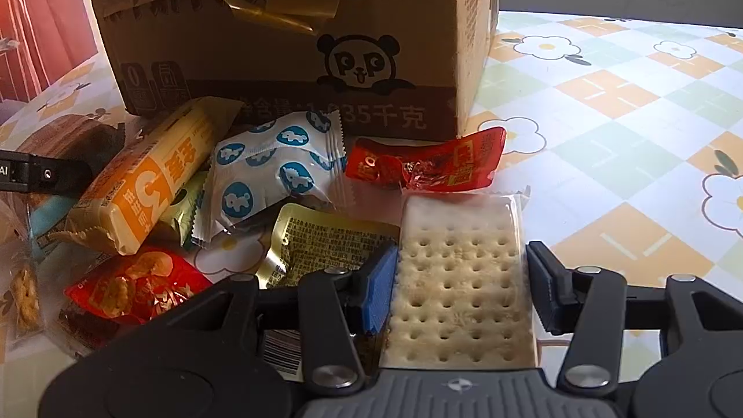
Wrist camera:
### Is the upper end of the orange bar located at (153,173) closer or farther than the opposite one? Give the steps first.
Ends: upper (232,93); lower (83,259)
Axis, lower to upper (right, down, forward): (0.25, -0.66, 0.70)
Result: Farther

